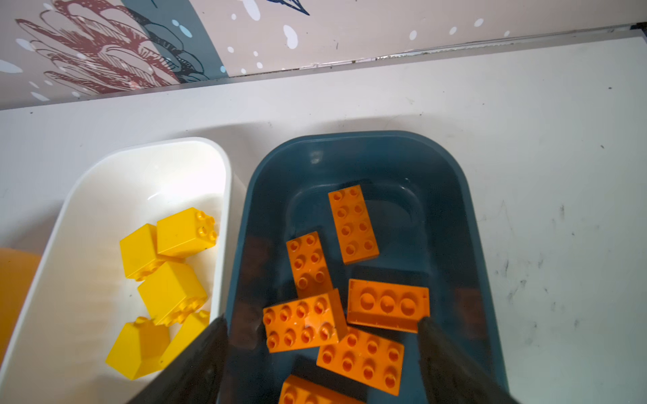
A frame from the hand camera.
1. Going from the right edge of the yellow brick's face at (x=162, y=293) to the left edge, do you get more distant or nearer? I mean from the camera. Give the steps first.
Normal (right, down, forward): (-0.14, -0.33, -0.93)
Result: More distant
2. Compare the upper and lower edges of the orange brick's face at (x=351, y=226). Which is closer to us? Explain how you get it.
Normal (right, down, forward): (-0.21, -0.30, -0.93)
Result: Lower
